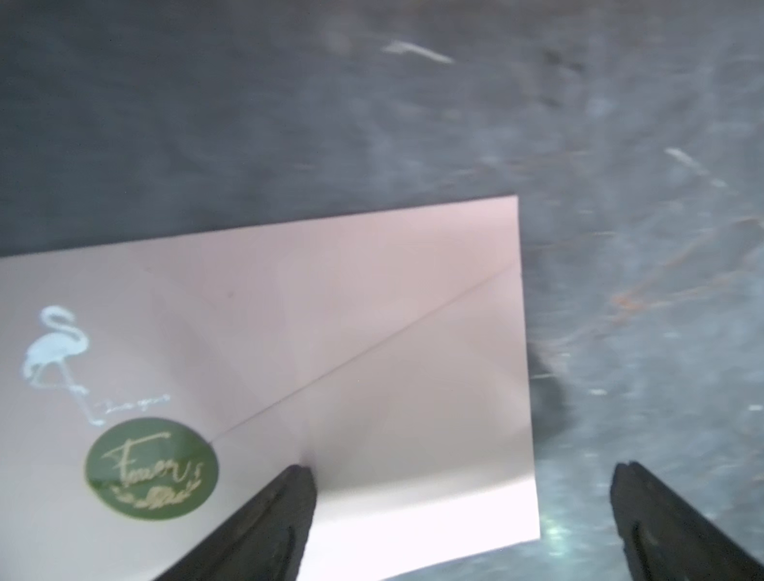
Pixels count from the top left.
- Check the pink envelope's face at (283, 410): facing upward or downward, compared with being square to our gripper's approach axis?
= Upward
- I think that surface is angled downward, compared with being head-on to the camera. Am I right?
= Yes
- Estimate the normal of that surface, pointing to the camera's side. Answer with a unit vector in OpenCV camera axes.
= [-0.03, 0.23, -0.97]
